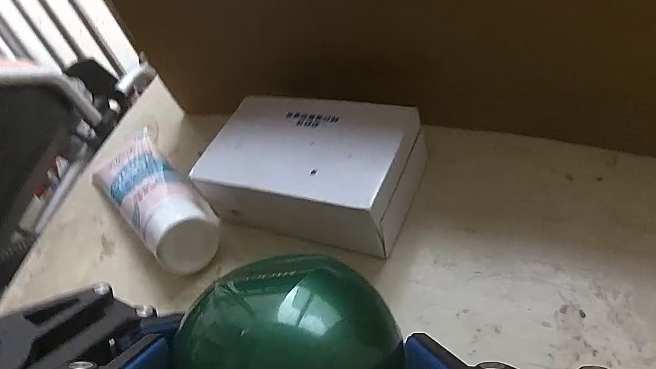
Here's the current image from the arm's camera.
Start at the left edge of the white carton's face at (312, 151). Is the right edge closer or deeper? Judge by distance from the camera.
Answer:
closer
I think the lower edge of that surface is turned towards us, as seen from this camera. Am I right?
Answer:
yes
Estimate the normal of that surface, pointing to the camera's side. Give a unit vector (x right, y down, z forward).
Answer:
x=-0.27, y=-0.63, z=-0.73
